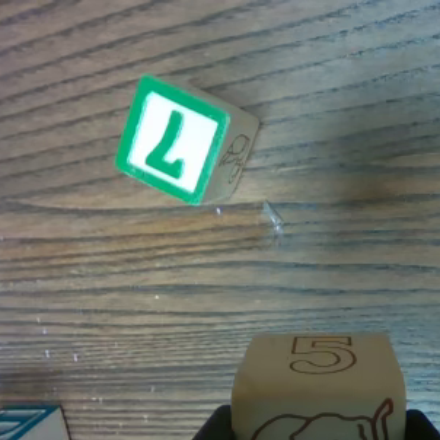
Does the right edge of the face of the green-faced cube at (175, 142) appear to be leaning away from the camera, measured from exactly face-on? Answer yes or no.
no
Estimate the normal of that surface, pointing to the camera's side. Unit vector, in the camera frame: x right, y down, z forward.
(-0.34, 0.17, -0.92)
